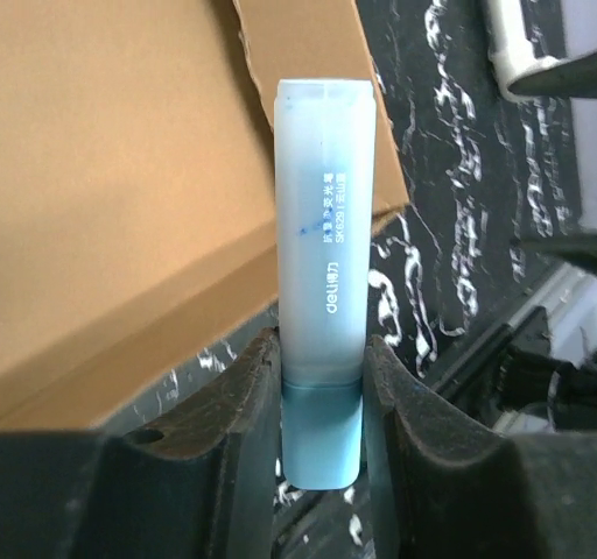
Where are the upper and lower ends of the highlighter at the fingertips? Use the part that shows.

321,79 and 322,489

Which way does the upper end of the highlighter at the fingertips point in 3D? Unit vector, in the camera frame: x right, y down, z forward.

[-0.02, -0.94, -0.34]

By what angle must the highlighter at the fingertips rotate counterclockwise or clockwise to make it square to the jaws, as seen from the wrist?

0°

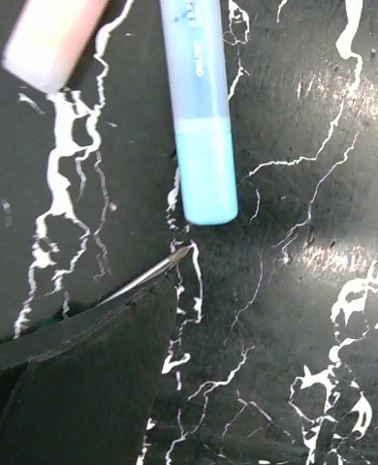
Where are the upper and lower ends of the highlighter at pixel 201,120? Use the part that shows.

188,0 and 212,225

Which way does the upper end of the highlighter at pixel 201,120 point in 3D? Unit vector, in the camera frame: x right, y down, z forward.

[-0.12, -0.97, -0.21]

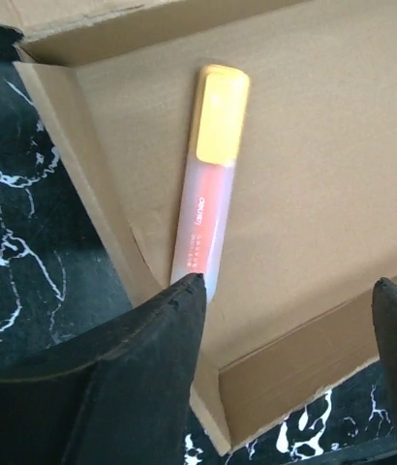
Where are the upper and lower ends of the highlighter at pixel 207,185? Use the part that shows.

226,67 and 189,299

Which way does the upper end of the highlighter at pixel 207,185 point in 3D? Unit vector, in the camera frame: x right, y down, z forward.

[0.15, -0.96, -0.22]

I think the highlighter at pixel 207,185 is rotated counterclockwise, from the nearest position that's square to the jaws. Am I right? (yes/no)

no

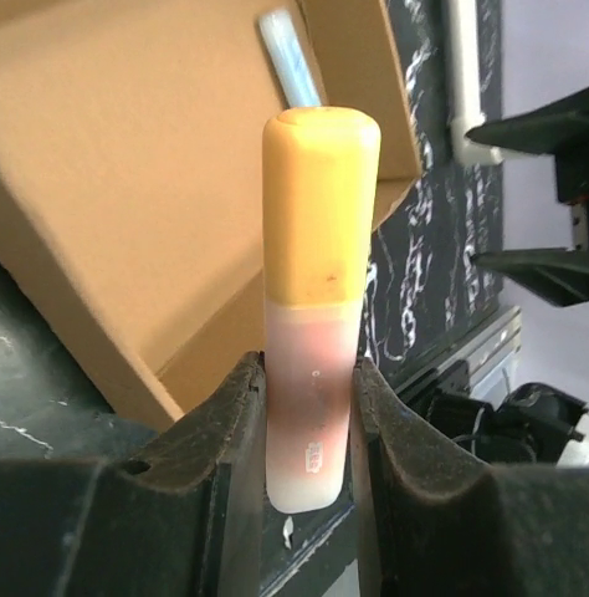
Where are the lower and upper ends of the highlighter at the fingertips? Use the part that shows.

302,514 and 326,106

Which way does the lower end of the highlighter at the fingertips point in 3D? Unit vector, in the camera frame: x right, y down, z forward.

[-0.03, 0.85, 0.53]

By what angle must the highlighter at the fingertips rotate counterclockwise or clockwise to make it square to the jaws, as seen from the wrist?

turn it counterclockwise by 3°

